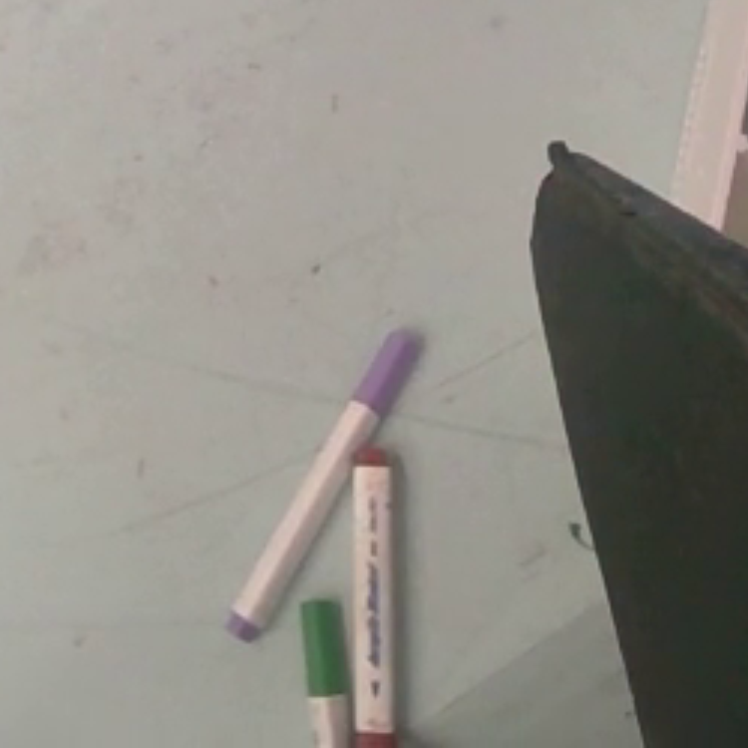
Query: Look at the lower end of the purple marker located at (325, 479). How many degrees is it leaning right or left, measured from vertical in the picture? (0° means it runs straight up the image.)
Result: 30° left
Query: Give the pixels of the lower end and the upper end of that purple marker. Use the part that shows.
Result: (236, 635) and (409, 332)
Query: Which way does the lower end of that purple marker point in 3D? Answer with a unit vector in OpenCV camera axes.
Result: [-0.50, 0.85, -0.18]
